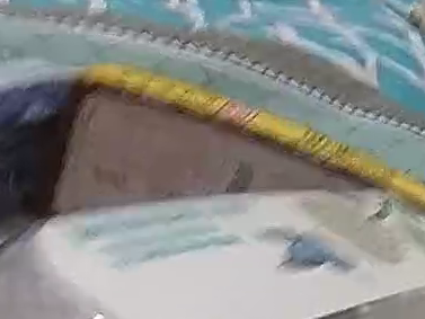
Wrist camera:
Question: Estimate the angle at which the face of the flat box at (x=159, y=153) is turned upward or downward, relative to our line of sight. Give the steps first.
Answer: Normal (right, down, forward): [-0.27, 0.25, -0.93]
Result: 16° down

